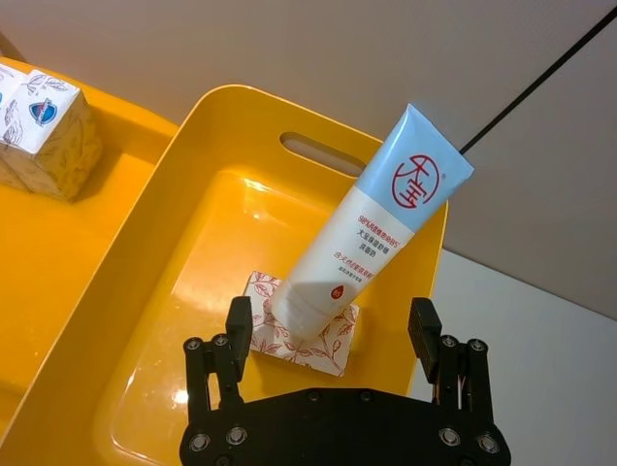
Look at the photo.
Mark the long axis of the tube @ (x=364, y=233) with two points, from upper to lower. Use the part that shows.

(x=447, y=132) and (x=285, y=329)

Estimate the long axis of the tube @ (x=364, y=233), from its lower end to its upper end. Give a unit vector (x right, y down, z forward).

[0.49, -0.69, -0.53]

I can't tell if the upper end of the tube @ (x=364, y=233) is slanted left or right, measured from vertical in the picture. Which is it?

Right.

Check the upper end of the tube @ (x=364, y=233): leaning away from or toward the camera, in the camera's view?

Toward.

